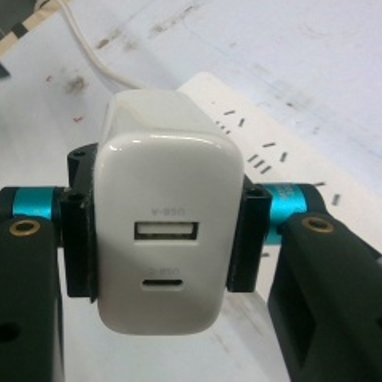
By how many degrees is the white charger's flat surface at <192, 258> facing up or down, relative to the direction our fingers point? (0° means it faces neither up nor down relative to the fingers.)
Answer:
Down by 5°
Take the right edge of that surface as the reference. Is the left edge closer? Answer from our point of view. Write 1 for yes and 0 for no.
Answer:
1
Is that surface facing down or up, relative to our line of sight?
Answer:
Down
